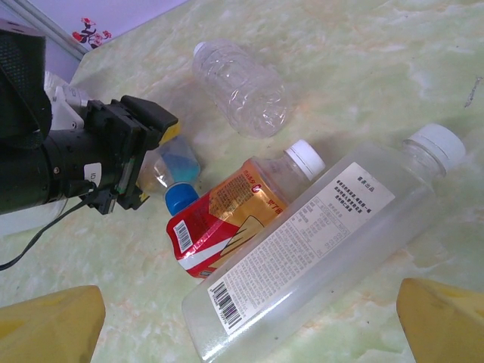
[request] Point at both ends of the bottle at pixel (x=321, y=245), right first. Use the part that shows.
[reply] (x=454, y=134) and (x=196, y=349)
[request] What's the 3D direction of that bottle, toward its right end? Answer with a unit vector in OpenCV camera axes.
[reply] (0.74, -0.66, -0.12)
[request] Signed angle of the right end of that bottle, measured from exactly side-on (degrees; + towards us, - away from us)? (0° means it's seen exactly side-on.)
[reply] 4
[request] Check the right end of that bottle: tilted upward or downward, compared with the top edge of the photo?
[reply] upward
